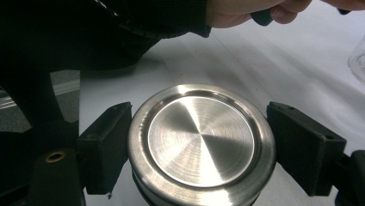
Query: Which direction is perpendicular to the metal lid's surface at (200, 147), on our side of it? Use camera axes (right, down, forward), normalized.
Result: (0.02, -0.62, -0.79)
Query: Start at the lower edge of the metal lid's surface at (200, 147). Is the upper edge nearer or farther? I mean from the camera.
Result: Farther
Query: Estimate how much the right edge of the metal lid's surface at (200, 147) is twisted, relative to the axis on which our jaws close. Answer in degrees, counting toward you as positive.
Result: -1
